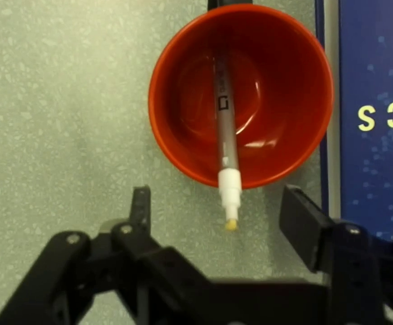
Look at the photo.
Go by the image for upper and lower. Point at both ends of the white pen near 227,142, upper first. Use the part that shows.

221,51 and 232,230

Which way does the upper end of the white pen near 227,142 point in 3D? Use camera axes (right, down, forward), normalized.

(0.00, -0.83, 0.56)

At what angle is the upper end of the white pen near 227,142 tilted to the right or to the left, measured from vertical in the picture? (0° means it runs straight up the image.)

left by 4°

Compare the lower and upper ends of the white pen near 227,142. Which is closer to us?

lower

